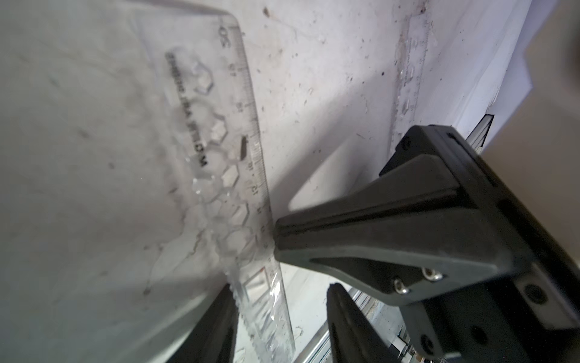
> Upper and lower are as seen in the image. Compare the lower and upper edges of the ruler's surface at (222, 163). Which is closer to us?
upper
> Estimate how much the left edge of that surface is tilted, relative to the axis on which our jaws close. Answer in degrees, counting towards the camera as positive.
39
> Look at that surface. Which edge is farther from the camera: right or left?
right
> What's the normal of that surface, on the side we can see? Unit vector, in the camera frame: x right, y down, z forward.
[0.65, 0.35, -0.68]
